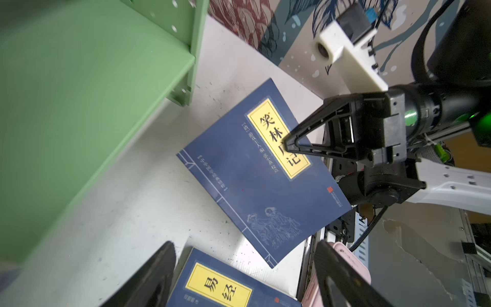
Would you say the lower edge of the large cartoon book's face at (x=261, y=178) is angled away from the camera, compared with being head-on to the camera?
Yes.

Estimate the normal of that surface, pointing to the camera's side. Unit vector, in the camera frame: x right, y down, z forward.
(0.12, 0.18, -0.98)

